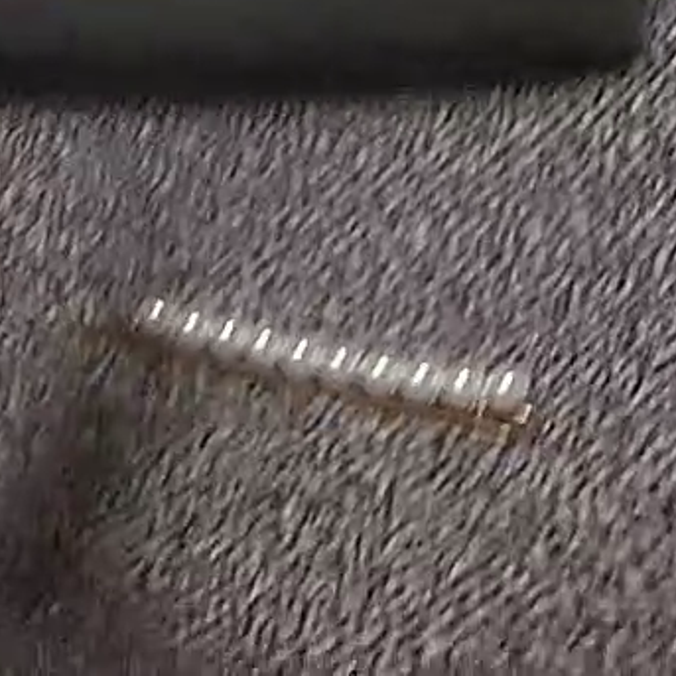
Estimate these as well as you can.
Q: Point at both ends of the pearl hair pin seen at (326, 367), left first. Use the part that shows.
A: (123, 312) and (533, 404)
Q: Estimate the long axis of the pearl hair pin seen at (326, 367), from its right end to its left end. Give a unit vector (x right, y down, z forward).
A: (-0.92, -0.22, 0.34)
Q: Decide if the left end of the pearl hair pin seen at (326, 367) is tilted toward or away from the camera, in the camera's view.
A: Away
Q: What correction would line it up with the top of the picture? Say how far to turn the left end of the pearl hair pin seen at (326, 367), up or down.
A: Turn it 13 deg down
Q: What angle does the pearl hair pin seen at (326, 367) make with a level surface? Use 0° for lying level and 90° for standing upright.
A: 2 deg
